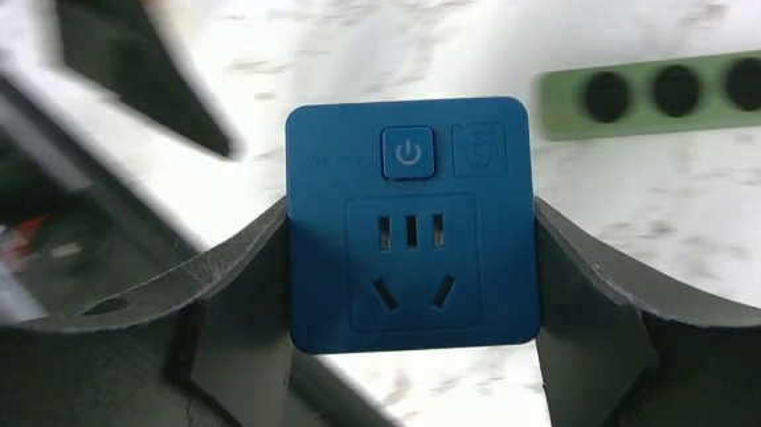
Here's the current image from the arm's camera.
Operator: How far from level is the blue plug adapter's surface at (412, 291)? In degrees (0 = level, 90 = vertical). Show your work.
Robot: Normal (right, down, forward): [-0.07, 0.06, -1.00]
Up: [-0.33, -0.04, -0.94]
Result: 16°
